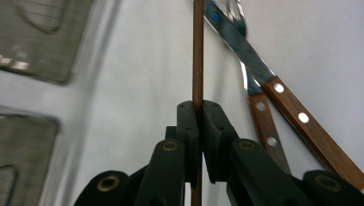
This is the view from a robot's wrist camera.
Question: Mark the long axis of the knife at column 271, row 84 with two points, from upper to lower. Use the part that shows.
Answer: column 203, row 2 and column 359, row 188

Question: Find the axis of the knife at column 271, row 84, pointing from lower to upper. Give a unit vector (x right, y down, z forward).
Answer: (-0.58, -0.80, 0.16)

